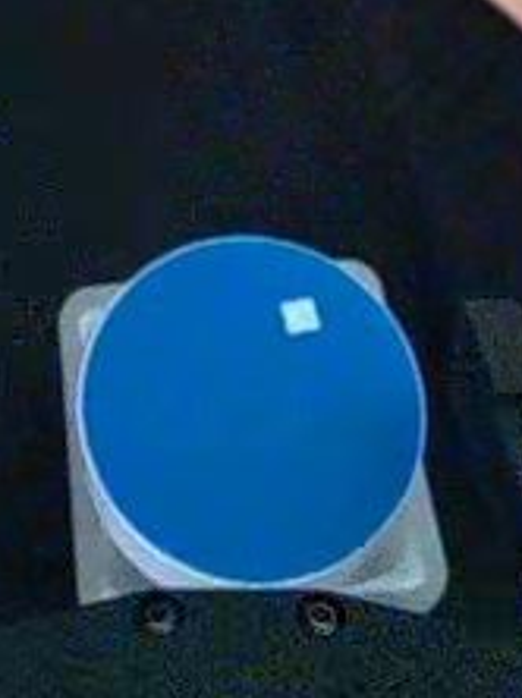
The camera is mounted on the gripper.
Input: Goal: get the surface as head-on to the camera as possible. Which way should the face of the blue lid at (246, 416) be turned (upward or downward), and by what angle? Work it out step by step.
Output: Normal (right, down, forward): [0.08, -0.41, -0.91]
Result: turn it downward by 21 degrees
